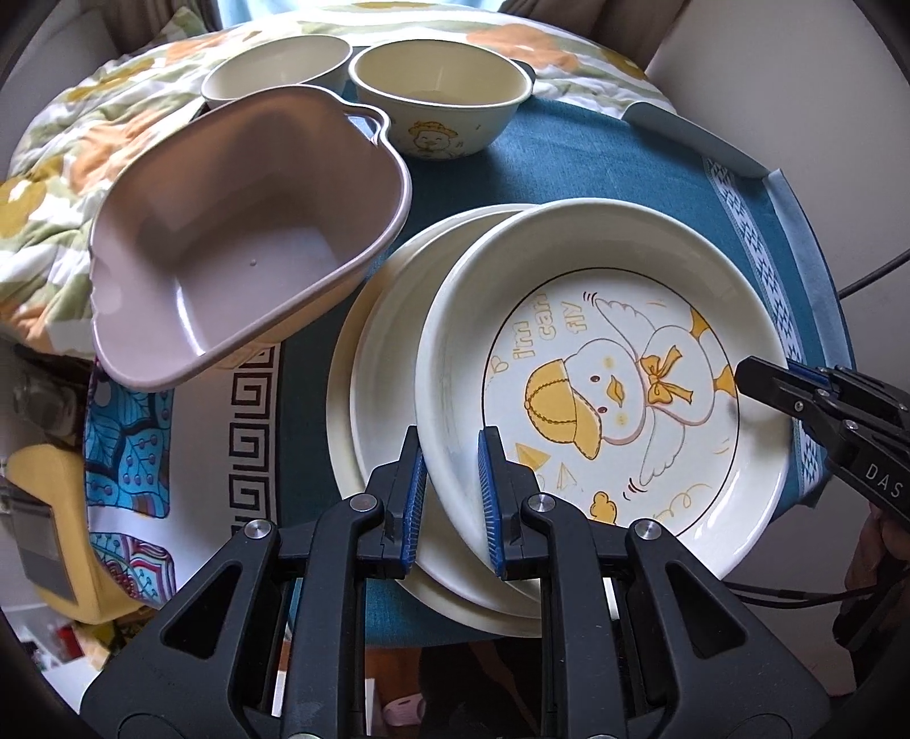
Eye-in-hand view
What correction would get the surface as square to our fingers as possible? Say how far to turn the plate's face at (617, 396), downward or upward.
Turn it down by 35 degrees.
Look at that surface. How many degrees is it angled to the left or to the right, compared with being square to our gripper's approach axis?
Right by 1 degree.
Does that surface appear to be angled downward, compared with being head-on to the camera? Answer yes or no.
No.
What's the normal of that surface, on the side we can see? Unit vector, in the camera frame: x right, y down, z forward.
(0.03, -0.29, -0.96)
